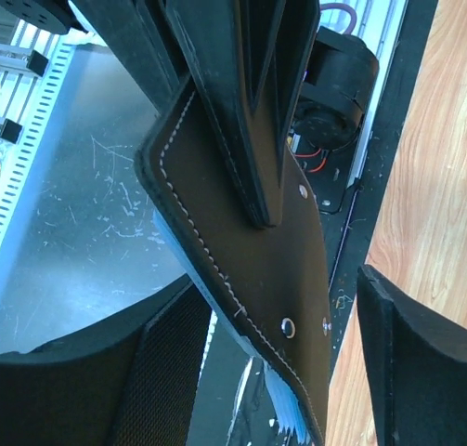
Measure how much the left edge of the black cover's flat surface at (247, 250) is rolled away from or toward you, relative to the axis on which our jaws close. toward me by 69 degrees
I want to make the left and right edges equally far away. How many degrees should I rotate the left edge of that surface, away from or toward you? turn it away from me by 64 degrees
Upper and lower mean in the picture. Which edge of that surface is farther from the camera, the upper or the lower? the upper edge
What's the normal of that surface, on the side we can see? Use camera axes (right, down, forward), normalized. x=0.87, y=-0.21, z=-0.45
